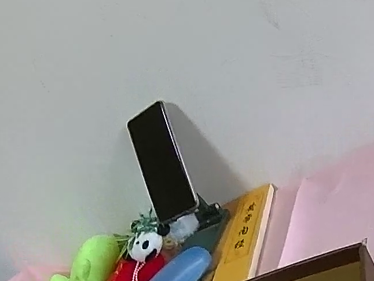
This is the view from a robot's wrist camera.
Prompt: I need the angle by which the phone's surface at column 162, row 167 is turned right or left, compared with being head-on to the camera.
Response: 38 deg left

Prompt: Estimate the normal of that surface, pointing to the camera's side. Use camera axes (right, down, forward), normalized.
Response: x=-0.57, y=0.00, z=-0.82

